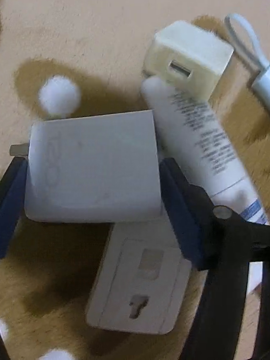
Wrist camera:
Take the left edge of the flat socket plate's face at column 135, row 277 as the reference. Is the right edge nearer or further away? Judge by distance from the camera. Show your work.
Normal (right, down, forward): x=0.17, y=-0.15, z=-0.97
Result: Further away
